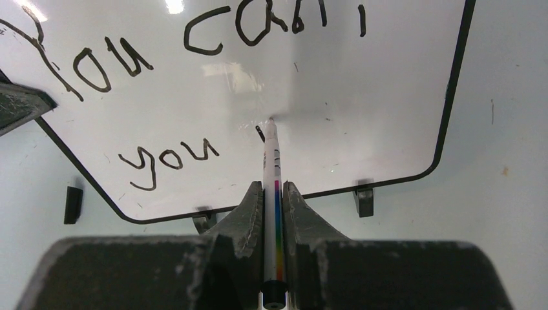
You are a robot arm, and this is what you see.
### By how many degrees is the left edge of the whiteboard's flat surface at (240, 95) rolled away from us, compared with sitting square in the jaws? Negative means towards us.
0

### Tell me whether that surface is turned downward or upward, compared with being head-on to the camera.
downward

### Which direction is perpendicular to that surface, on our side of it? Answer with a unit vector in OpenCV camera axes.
(-0.01, 0.63, -0.78)

